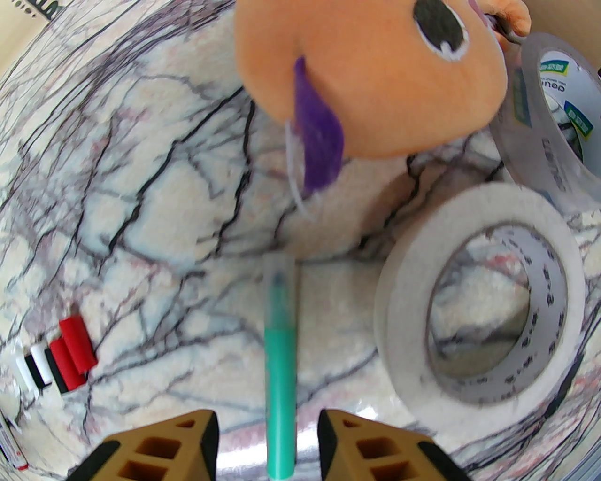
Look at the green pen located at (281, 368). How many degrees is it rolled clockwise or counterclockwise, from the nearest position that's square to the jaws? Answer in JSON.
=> {"direction": "none", "degrees": 0}
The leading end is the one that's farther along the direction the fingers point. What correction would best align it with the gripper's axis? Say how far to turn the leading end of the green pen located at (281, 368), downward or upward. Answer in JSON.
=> {"turn": "down", "degrees": 56}
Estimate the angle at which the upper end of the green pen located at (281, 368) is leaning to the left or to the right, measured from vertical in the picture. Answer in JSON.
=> {"direction": "none", "degrees": 0}
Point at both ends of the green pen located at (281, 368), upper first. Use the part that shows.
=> (280, 251) and (280, 480)
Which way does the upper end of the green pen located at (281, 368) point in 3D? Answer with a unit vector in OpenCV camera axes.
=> x=-0.02, y=-0.99, z=0.12
